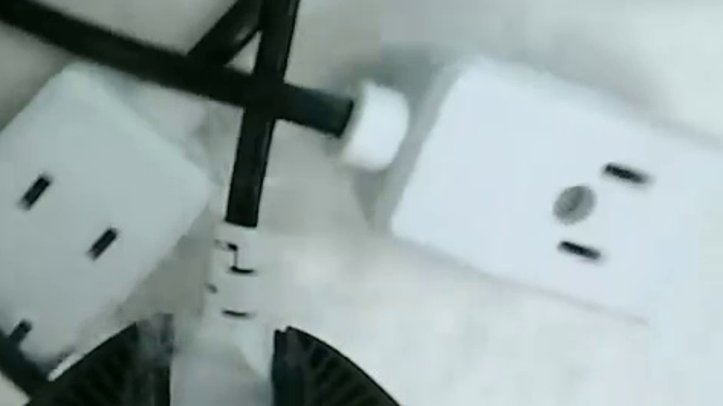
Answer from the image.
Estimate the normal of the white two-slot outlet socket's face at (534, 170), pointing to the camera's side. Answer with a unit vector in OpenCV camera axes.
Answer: [0.19, 0.34, -0.92]
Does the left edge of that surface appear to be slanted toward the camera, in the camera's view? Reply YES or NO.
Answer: YES
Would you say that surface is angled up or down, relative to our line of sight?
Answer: Down
